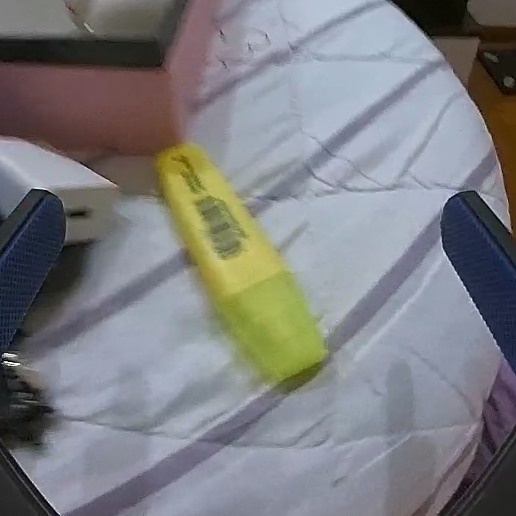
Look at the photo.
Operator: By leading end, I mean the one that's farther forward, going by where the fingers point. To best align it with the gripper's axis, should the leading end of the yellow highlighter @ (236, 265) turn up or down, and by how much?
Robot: Turn it down by 20 degrees.
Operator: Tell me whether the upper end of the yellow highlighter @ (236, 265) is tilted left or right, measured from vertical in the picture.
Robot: Left.
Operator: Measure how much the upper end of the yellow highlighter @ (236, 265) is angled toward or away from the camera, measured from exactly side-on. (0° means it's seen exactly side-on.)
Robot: Away by 31 degrees.
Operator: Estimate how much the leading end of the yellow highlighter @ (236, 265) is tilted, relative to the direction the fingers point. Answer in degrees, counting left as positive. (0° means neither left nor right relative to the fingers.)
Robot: 26
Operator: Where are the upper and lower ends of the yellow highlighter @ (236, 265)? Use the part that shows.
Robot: (175, 145) and (302, 380)
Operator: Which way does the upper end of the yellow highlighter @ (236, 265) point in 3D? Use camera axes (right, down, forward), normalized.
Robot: x=-0.43, y=-0.77, z=0.46
